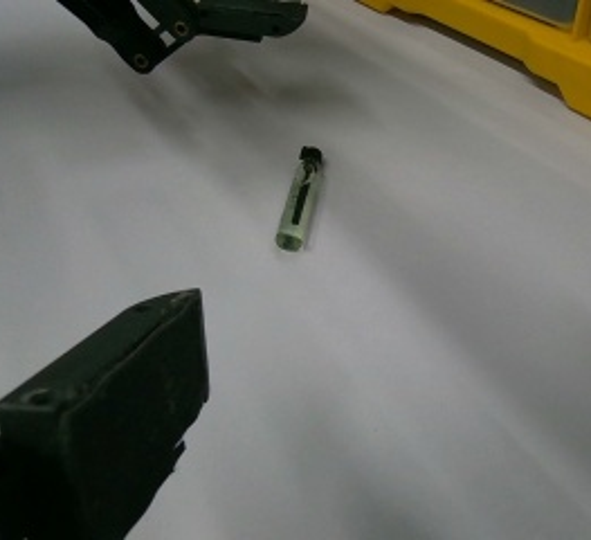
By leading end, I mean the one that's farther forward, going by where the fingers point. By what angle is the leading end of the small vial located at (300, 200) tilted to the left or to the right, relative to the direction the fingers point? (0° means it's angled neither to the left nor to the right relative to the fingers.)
7 degrees to the right
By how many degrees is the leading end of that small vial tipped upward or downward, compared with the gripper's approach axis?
35 degrees upward
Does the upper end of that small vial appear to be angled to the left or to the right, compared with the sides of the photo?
to the right
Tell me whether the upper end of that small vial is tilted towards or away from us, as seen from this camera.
away from us
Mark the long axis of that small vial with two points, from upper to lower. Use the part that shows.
(315, 148) and (286, 250)
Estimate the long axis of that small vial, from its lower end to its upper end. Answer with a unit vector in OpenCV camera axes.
(0.21, -0.79, 0.57)
